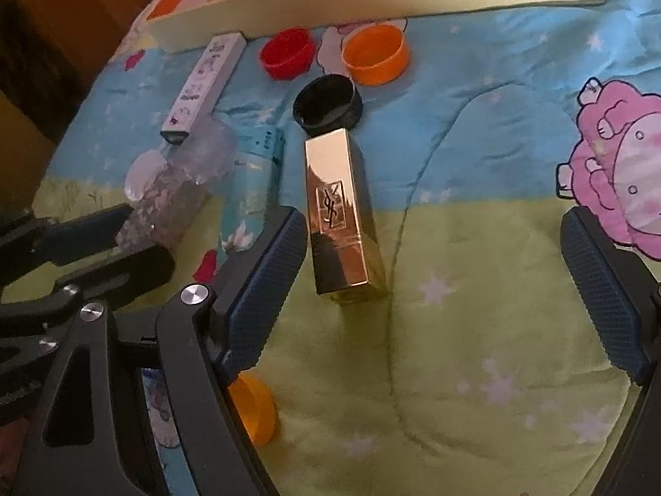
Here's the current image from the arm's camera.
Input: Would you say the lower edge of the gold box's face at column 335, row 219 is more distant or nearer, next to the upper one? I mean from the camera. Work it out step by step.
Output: Normal (right, down, forward): x=-0.43, y=-0.30, z=-0.85
Result: nearer
